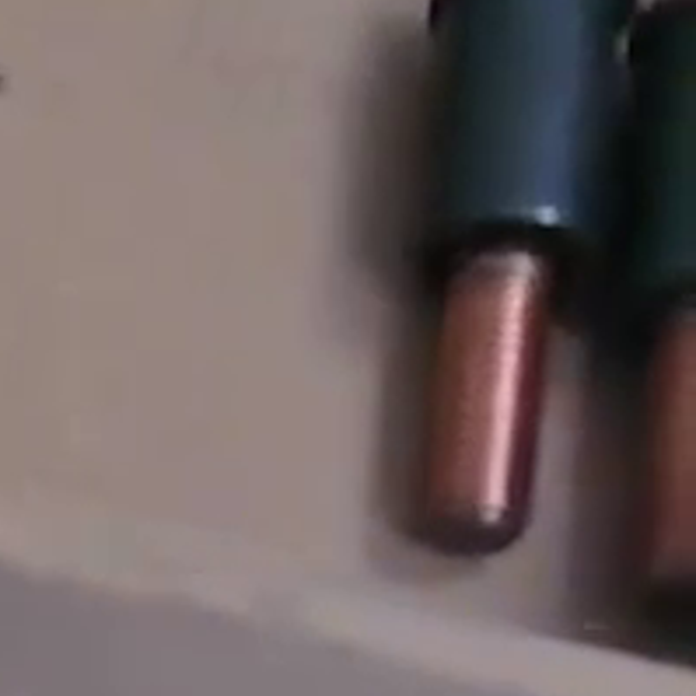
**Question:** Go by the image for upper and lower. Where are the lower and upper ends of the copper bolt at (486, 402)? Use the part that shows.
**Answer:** (473, 553) and (499, 249)

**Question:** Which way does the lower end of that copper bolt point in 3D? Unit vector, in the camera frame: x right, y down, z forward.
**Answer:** [-0.08, 0.88, -0.46]

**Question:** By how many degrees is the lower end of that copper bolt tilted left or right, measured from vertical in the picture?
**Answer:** 5 deg left

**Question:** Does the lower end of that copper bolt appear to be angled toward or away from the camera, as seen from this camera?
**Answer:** Toward

